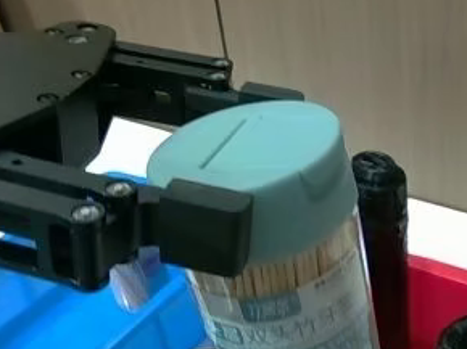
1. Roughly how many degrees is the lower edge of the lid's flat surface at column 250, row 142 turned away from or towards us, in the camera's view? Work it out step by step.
Normal (right, down, forward): x=-0.15, y=-0.87, z=-0.48
Result: 64 degrees towards
